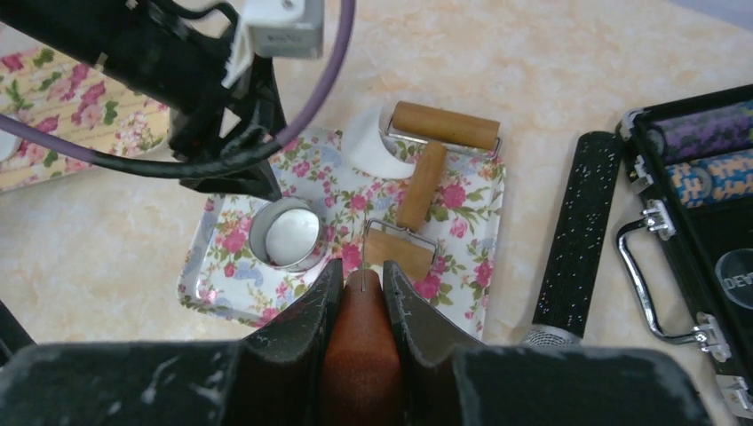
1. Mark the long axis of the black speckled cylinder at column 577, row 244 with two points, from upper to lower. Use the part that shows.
column 601, row 131 and column 553, row 354
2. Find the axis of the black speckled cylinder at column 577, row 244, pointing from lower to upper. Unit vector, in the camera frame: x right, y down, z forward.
[0.35, -0.89, 0.30]
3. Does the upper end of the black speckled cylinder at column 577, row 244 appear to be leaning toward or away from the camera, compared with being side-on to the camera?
away
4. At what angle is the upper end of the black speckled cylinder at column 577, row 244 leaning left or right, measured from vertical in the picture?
right by 12°
